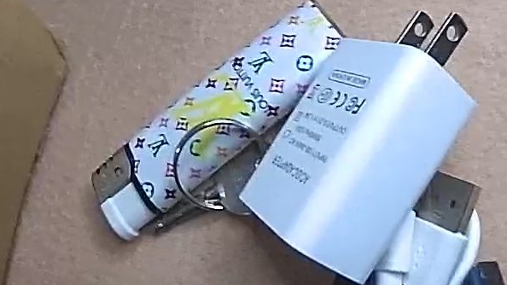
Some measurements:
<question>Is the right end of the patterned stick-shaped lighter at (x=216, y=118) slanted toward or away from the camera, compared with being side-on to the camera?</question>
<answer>toward</answer>
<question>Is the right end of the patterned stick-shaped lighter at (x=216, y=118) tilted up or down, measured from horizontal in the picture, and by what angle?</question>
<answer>up by 39 deg</answer>
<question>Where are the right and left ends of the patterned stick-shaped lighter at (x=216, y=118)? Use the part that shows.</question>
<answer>(x=335, y=26) and (x=102, y=216)</answer>
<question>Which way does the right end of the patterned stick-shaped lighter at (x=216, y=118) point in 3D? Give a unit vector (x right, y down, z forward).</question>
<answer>(0.78, -0.61, -0.13)</answer>
